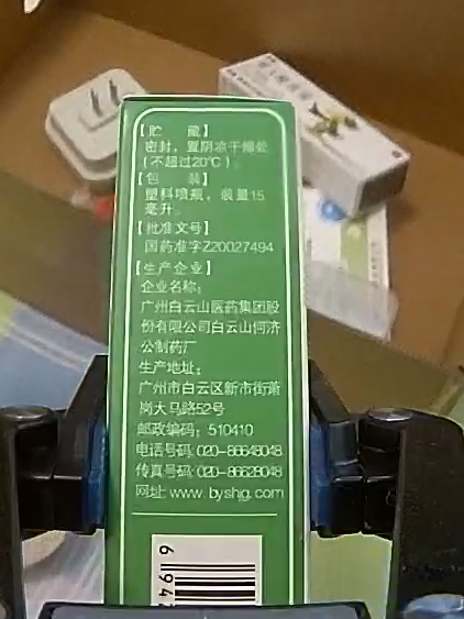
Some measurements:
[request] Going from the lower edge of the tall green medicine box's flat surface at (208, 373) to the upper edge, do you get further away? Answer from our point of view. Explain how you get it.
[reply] Normal (right, down, forward): (0.04, -0.27, -0.96)
Result: yes
